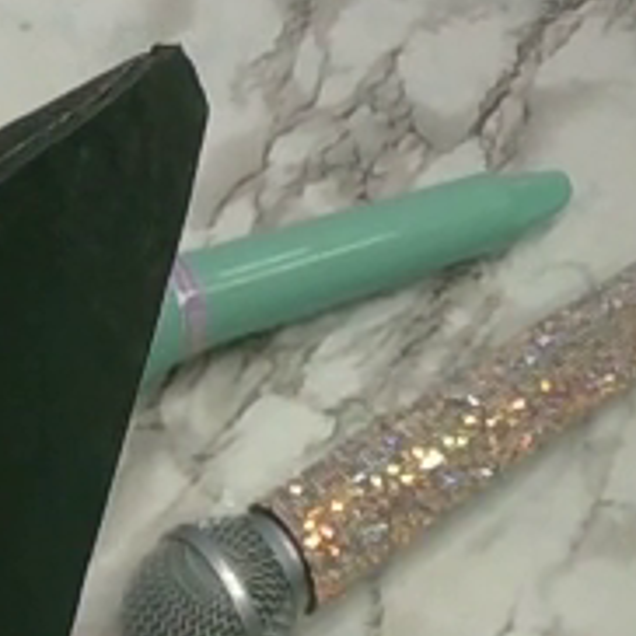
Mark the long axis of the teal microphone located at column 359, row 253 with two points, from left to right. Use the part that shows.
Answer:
column 130, row 325 and column 571, row 186
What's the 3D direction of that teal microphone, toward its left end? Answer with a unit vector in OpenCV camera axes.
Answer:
x=-0.87, y=0.27, z=-0.41
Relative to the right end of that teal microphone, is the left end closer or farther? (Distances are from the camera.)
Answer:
Closer
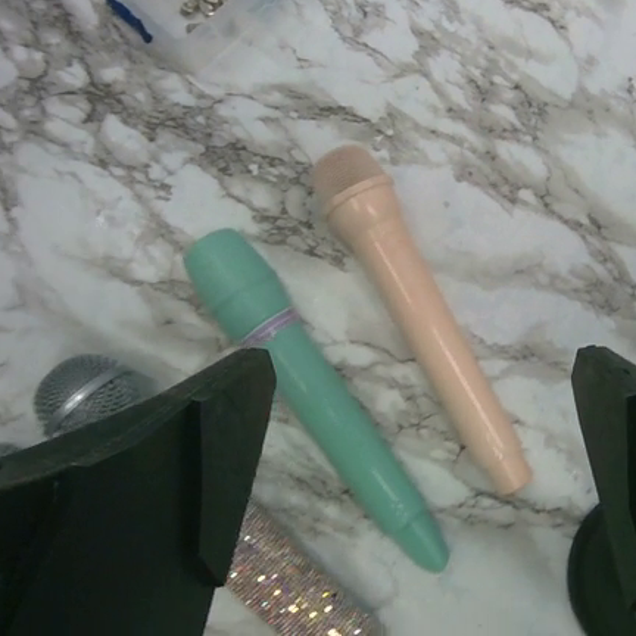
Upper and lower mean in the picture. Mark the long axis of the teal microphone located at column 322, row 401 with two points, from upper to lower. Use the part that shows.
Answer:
column 208, row 235 and column 440, row 571
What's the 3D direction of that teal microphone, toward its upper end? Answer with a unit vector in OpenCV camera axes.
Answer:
x=-0.56, y=-0.83, z=0.06
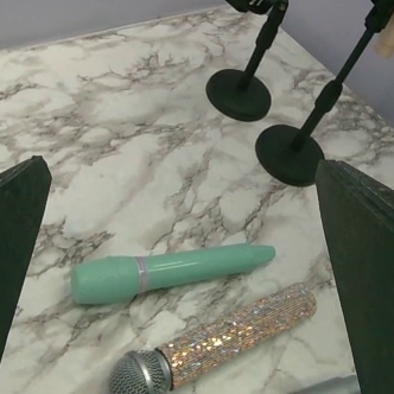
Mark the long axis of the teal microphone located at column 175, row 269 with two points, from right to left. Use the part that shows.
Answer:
column 275, row 252 and column 72, row 287
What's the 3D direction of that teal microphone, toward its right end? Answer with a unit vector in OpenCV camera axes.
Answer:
x=0.88, y=-0.08, z=0.47
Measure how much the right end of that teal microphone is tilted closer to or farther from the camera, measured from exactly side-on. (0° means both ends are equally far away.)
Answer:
26° farther
